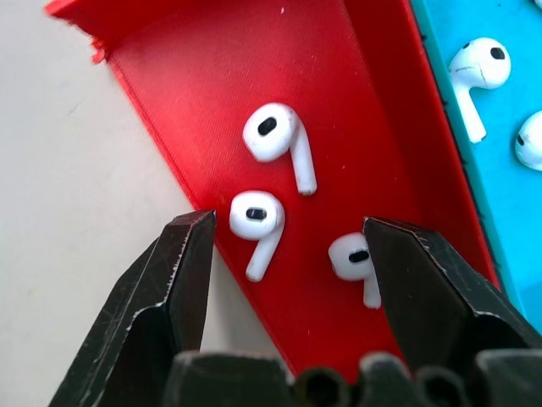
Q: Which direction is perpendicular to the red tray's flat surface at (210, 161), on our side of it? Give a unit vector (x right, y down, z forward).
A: (0.06, 0.15, -0.99)
